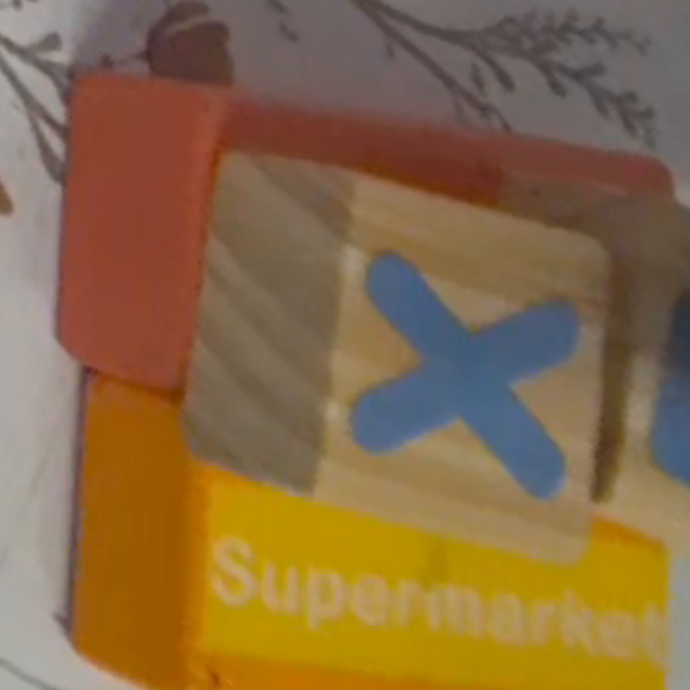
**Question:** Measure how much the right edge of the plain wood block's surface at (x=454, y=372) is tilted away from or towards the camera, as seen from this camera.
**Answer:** Away from the camera by 51°

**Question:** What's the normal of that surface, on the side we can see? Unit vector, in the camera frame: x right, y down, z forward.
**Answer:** [0.75, 0.15, -0.64]

